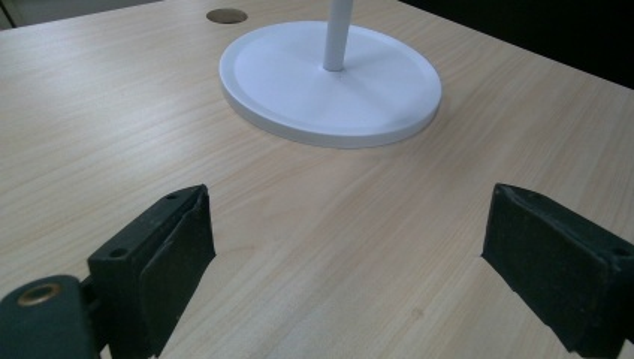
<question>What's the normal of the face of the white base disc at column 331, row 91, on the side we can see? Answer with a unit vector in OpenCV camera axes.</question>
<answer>(0.10, -0.67, -0.73)</answer>
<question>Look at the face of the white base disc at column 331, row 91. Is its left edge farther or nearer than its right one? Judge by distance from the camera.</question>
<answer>nearer</answer>
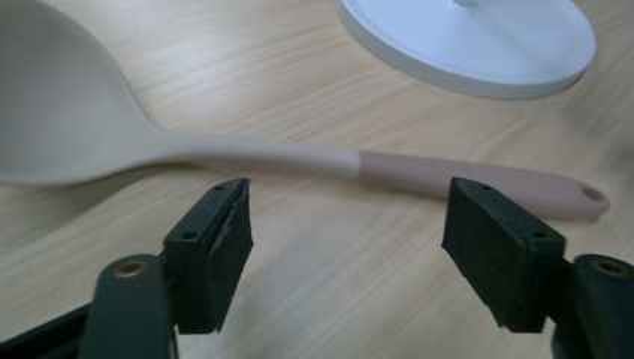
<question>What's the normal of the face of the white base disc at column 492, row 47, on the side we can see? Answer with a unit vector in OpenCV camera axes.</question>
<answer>(0.12, -0.55, -0.83)</answer>
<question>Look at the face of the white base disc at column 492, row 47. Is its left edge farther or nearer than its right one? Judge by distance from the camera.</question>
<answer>nearer</answer>
